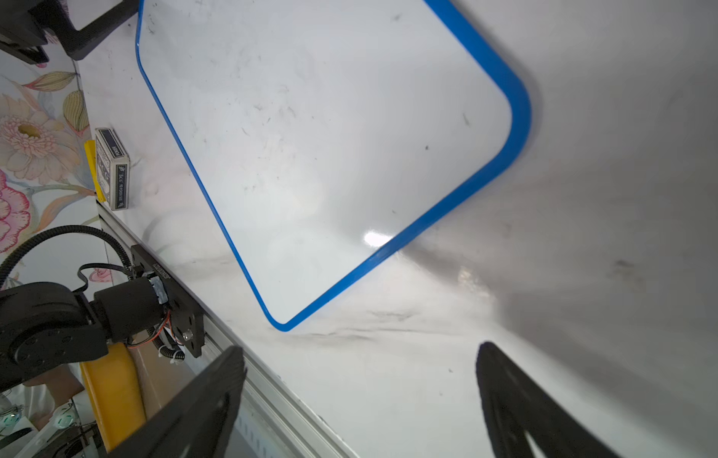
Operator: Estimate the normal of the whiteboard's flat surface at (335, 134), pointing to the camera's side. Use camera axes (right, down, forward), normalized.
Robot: (-0.56, 0.23, -0.80)
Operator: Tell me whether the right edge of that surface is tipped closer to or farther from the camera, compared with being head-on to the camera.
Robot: Closer to the camera
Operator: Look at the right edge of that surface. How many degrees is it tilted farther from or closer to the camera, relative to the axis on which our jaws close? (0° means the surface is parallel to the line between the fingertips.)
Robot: Closer to the camera by 34 degrees
